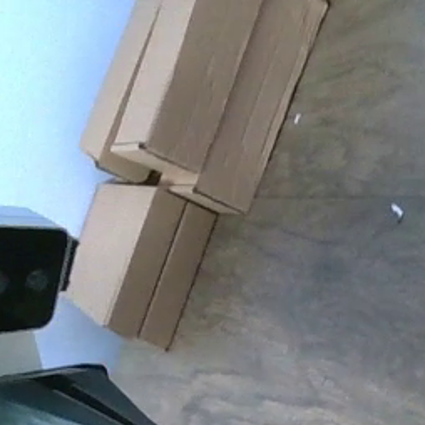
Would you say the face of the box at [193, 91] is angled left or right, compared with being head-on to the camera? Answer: right
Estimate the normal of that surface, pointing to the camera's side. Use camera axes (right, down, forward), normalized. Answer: (0.38, 0.06, -0.92)
